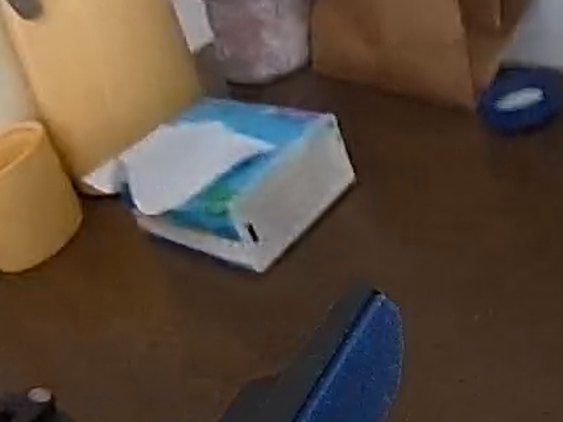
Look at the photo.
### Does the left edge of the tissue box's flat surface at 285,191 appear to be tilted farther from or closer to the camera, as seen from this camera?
Closer

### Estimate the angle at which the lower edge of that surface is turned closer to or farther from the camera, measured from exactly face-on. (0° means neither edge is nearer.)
12 deg farther

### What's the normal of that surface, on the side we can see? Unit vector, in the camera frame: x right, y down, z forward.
x=0.67, y=0.17, z=-0.73

